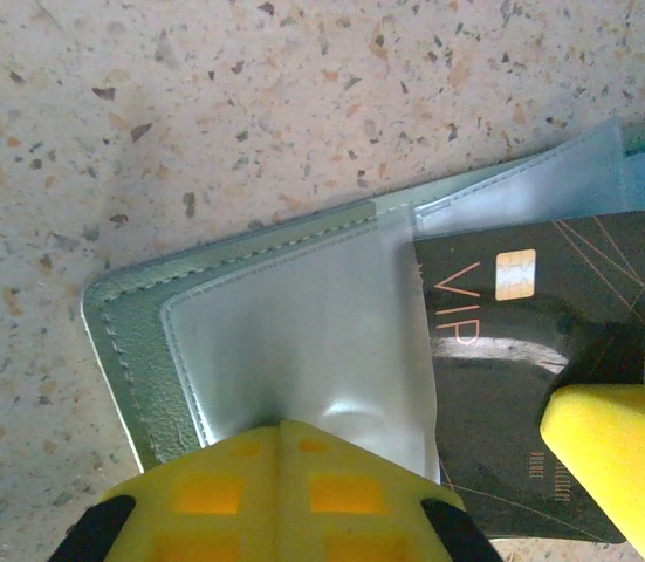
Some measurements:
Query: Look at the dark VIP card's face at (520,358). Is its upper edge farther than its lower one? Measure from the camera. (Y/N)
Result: N
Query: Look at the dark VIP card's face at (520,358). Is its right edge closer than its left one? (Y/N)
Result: N
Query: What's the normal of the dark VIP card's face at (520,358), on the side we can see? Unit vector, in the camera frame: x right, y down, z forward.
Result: x=0.08, y=0.30, z=-0.95
